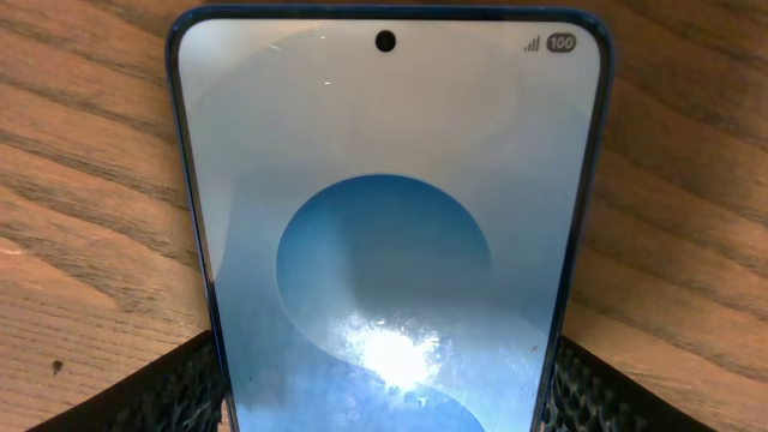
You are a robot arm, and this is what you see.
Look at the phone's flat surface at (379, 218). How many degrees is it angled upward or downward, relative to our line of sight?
Down by 21 deg.

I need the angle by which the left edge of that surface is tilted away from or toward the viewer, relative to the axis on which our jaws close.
Away by 2 deg.

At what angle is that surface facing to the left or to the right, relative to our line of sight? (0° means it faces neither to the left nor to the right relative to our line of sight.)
Left by 3 deg.

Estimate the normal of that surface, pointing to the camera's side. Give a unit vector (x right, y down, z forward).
(-0.04, 0.35, -0.94)

